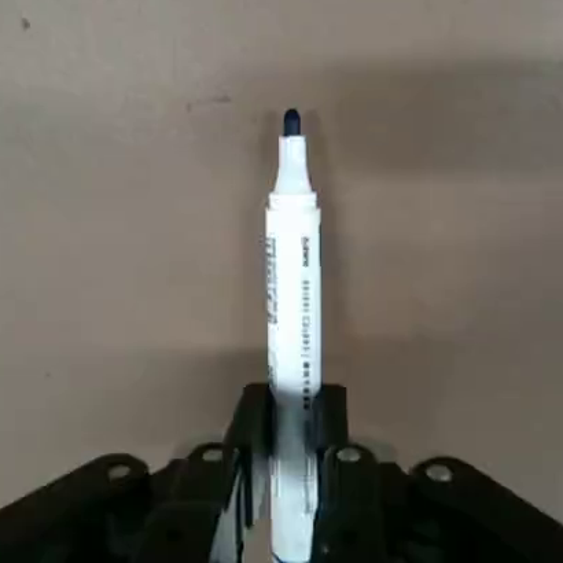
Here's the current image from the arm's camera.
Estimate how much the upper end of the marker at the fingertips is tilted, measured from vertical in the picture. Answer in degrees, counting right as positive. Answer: 0
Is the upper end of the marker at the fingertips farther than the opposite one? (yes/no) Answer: no
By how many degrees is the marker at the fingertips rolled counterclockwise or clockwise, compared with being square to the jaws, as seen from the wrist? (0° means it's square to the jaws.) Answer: clockwise by 1°
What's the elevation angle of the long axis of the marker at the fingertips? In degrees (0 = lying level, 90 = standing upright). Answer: 7°
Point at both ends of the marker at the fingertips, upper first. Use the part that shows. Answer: (294, 110) and (292, 562)
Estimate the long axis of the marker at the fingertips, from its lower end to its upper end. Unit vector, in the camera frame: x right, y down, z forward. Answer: (0.00, -0.98, -0.22)
